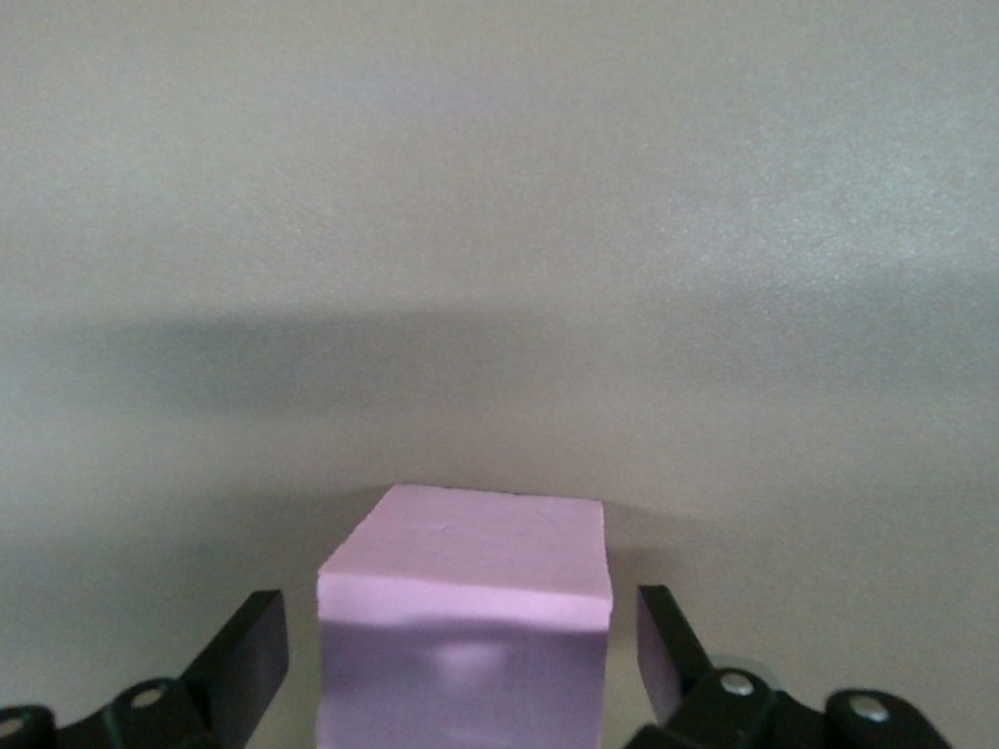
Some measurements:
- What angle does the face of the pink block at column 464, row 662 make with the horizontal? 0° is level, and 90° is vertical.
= 0°.
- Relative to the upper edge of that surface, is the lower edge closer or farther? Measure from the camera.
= Farther.
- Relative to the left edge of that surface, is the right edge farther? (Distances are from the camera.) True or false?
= False.
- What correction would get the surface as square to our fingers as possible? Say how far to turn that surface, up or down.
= Turn it up by 2°.
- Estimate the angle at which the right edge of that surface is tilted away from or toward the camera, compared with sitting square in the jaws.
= Toward the camera by 7°.
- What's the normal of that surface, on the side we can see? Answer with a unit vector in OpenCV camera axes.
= (-0.11, 0.14, -0.98)
